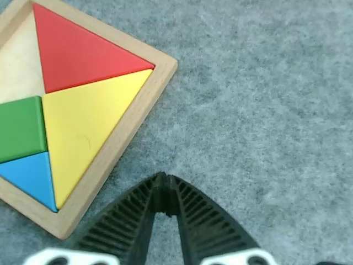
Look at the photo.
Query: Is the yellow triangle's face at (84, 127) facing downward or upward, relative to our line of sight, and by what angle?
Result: 17 degrees upward
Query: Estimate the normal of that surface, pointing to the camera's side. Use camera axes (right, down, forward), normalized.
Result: (-0.04, -0.26, -0.97)
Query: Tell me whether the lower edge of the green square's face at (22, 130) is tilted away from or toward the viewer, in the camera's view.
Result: toward the viewer
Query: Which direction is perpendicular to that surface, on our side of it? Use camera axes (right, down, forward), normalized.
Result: (-0.05, -0.26, -0.97)
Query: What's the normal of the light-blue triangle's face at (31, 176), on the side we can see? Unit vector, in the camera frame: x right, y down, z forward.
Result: (-0.06, -0.24, -0.97)
